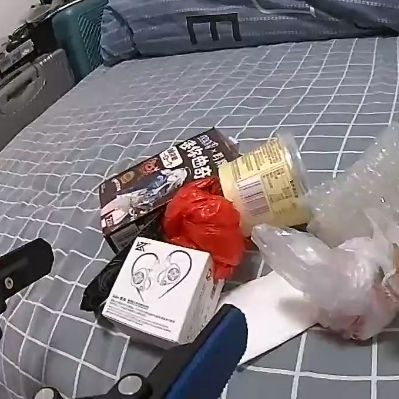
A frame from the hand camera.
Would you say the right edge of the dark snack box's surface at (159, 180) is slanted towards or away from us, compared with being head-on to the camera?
Towards
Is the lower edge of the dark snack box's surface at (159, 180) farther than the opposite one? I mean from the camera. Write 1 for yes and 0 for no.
0
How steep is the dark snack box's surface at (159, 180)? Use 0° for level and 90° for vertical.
6 degrees
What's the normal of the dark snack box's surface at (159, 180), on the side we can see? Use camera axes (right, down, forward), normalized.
[-0.30, -0.71, -0.64]
